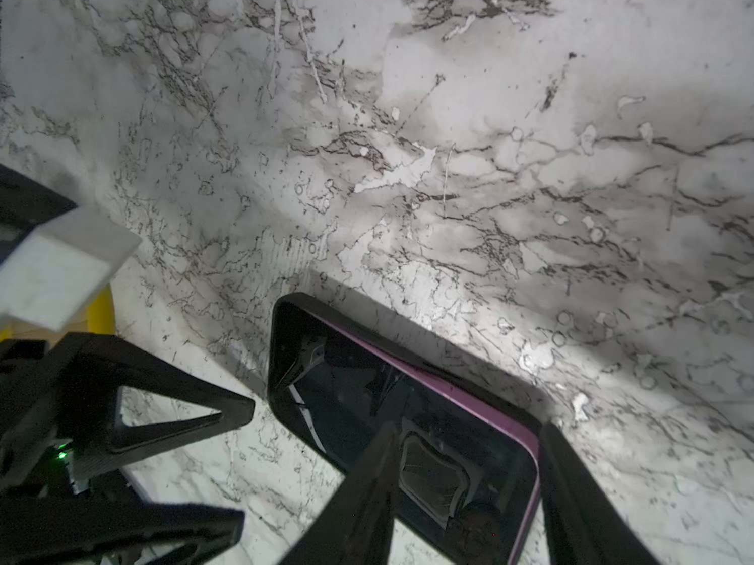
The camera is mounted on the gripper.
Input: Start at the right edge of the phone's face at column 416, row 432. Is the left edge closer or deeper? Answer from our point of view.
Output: Deeper
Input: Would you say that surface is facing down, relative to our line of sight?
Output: Yes
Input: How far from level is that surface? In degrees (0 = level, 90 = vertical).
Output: 3°
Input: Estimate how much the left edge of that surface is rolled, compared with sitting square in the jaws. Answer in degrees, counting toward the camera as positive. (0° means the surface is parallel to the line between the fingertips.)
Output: -26
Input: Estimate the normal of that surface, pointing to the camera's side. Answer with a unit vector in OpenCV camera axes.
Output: [-0.66, 0.18, -0.73]
